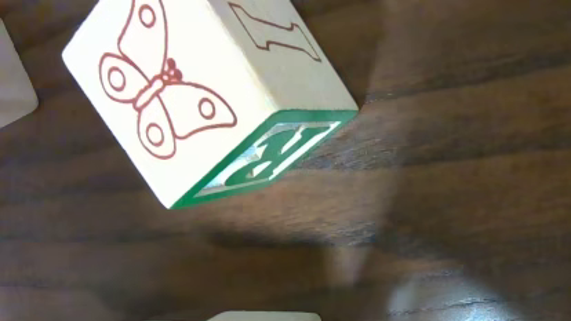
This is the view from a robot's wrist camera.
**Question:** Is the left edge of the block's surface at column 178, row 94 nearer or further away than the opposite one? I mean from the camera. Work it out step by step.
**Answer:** Normal (right, down, forward): [-0.57, 0.11, -0.82]
Result: Further away

